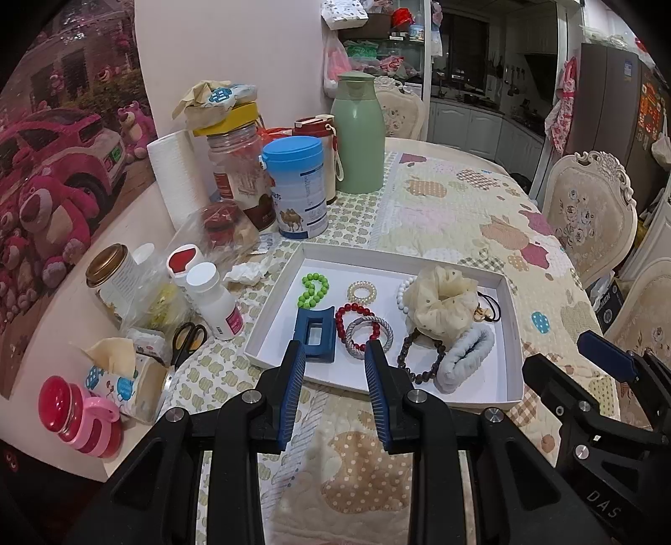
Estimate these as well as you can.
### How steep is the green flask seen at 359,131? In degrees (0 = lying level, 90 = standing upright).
82°

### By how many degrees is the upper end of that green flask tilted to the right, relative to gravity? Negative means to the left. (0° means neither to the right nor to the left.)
-5

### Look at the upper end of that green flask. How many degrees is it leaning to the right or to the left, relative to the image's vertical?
to the left by 6°

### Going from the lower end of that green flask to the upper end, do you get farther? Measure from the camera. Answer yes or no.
no

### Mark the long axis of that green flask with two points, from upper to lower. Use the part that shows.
352,71 and 364,193

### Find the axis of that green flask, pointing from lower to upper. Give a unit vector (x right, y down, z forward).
x=-0.12, y=-0.77, z=-0.63

